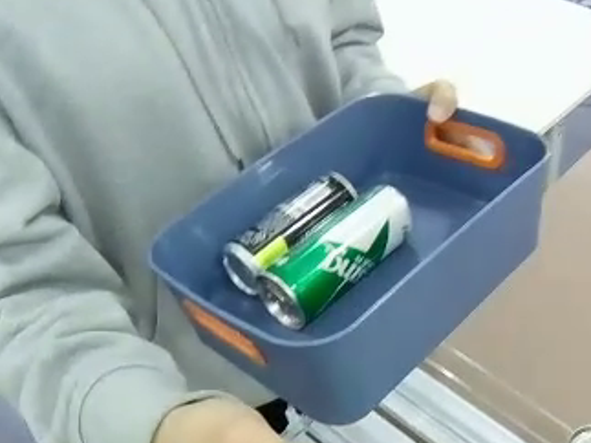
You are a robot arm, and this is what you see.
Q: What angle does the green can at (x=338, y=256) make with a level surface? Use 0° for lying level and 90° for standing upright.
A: 1 degree
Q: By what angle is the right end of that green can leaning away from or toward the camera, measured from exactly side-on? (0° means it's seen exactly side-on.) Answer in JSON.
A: {"direction": "away", "degrees": 29}
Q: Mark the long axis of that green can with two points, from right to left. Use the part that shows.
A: (x=406, y=200) and (x=271, y=314)
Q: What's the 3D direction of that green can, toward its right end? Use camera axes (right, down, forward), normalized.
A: (0.70, -0.55, 0.46)
